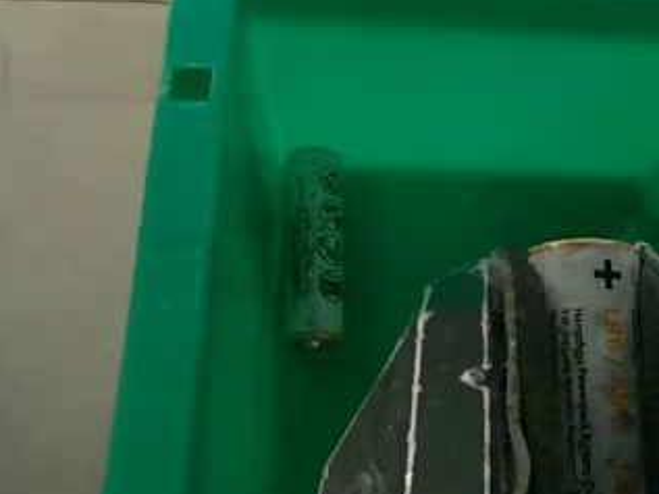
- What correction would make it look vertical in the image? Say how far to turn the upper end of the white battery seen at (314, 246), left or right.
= 0°
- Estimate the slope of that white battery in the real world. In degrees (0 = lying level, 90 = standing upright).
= 3°
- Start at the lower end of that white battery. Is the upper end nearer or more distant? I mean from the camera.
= more distant
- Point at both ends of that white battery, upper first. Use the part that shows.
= (315, 148) and (314, 345)
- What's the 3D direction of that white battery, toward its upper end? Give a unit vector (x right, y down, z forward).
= (-0.01, -0.95, 0.33)
